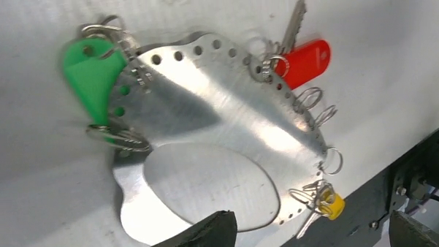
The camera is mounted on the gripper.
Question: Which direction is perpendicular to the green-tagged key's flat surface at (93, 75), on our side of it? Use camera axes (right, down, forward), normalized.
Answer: [0.56, 0.26, -0.79]

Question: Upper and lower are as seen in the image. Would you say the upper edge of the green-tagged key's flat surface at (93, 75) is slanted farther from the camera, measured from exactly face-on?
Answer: no

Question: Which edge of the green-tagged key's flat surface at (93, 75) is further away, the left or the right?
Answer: right

